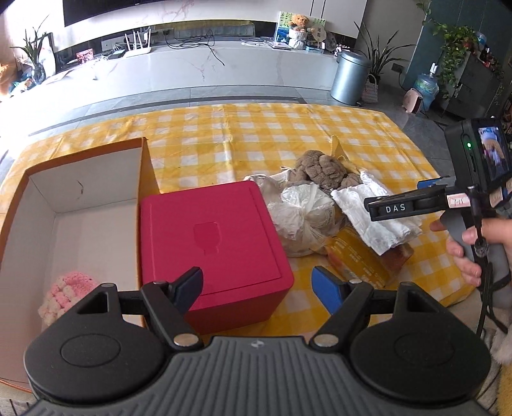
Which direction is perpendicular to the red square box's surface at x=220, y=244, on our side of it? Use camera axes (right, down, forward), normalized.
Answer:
[0.11, -0.62, -0.78]
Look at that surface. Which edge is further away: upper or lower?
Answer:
Upper.
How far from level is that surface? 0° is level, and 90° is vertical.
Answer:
0°.
